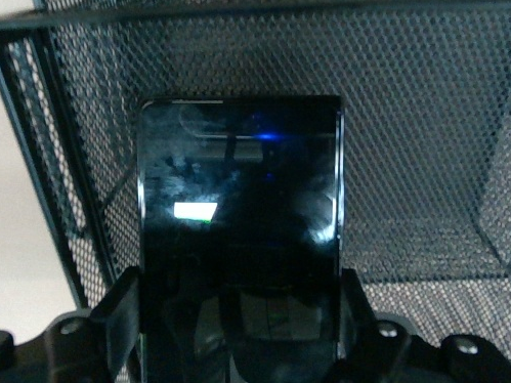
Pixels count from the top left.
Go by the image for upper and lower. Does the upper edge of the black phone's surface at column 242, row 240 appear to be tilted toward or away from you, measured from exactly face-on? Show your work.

Normal (right, down, forward): (-0.07, 0.18, -0.98)
Result: toward me

